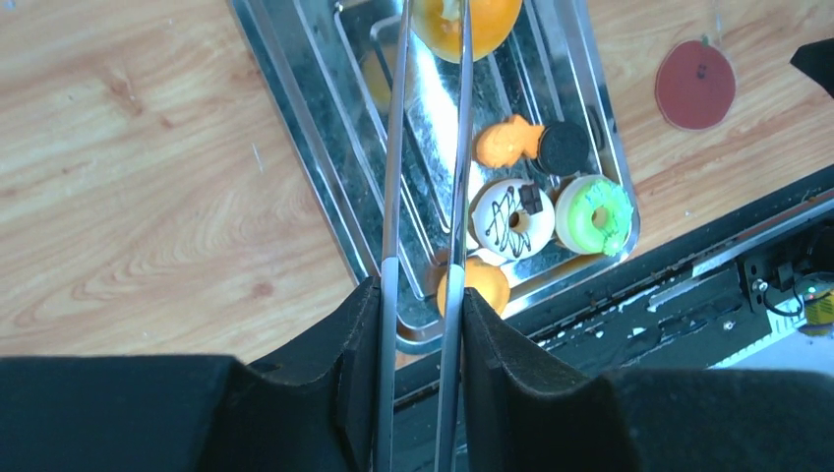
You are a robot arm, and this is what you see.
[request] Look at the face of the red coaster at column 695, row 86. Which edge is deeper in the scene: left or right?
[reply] right
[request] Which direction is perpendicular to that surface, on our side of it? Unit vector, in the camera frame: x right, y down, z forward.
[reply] [0.19, 0.18, -0.97]
